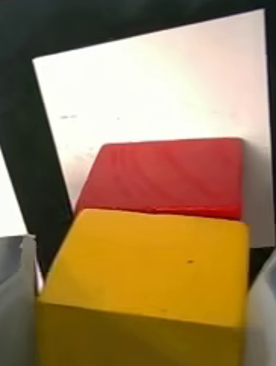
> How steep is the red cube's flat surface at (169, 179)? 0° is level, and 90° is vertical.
89°
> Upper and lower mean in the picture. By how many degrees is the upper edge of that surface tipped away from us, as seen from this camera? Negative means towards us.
62
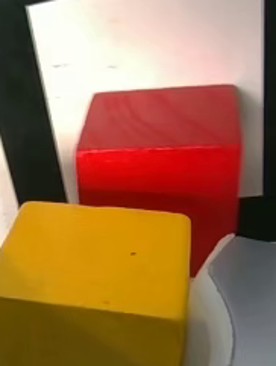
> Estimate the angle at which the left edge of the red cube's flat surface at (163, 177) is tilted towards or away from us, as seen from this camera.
Away from us by 2°
